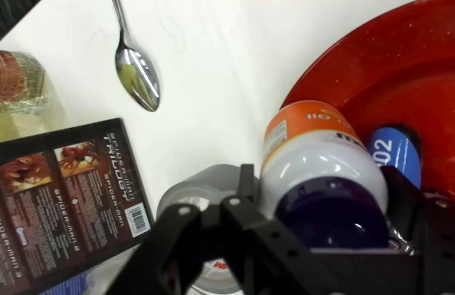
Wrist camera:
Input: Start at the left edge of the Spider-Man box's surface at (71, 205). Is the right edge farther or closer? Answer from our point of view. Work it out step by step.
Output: Normal (right, down, forward): (0.57, -0.05, -0.82)
Result: farther
